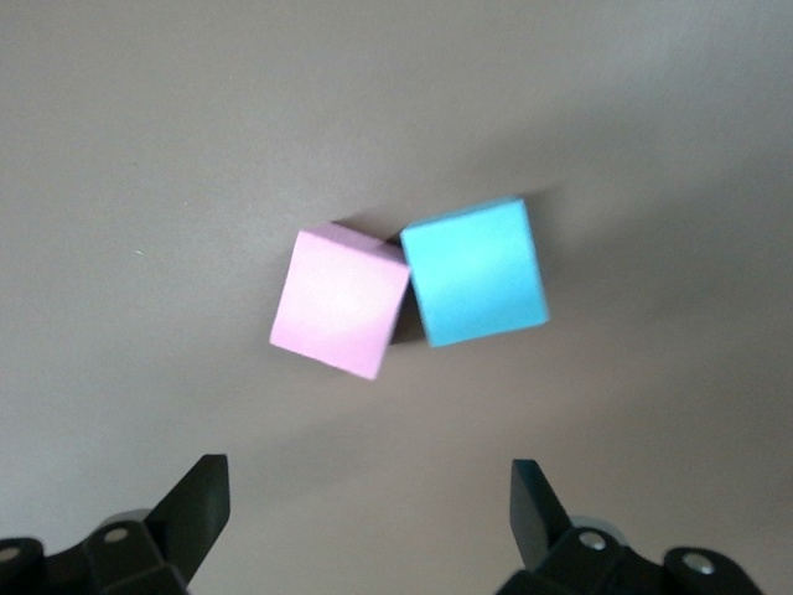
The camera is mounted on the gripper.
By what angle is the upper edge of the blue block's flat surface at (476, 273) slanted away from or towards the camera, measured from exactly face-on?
towards the camera by 10 degrees
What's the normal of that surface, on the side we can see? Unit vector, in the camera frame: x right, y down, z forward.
x=-0.13, y=0.22, z=-0.97
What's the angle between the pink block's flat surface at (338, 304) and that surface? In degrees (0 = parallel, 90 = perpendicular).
2 degrees
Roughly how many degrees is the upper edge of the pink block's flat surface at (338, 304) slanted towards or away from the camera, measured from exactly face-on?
towards the camera by 14 degrees
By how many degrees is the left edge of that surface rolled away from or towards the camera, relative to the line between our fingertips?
away from the camera by 4 degrees
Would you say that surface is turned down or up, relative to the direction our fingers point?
down
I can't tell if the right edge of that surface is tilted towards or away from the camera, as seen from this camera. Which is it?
towards the camera
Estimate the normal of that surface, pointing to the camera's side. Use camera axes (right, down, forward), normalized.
x=-0.08, y=0.23, z=-0.97
